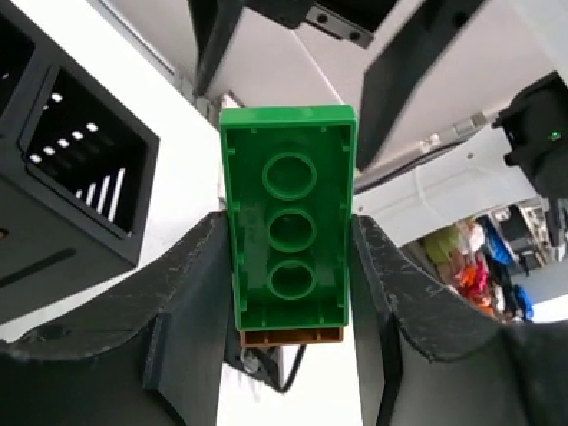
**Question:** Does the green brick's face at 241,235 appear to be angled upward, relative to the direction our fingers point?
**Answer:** yes

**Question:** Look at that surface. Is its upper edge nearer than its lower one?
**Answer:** yes

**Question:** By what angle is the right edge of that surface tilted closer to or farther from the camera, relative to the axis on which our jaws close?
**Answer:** 3 degrees farther

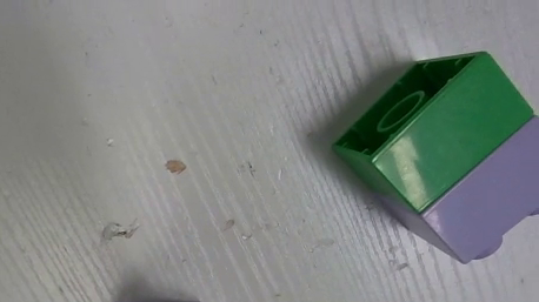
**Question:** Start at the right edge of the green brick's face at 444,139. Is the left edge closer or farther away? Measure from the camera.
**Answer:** closer

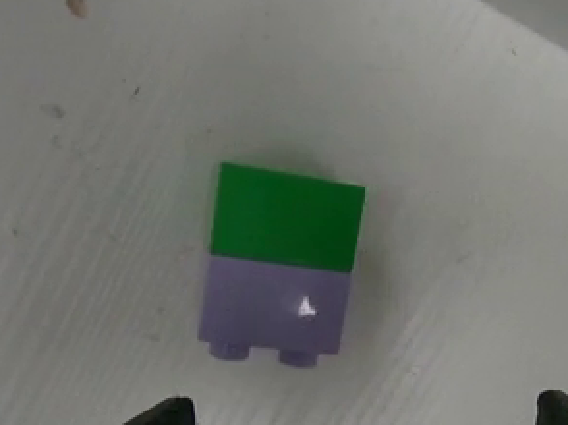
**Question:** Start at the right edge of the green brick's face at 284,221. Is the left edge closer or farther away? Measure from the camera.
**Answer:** closer

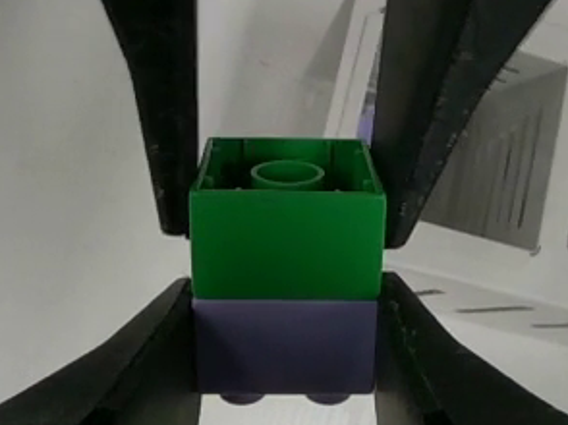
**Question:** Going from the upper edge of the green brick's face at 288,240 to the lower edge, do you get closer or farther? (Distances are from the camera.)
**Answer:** farther

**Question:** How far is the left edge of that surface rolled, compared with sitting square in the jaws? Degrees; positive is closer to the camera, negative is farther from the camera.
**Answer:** 2

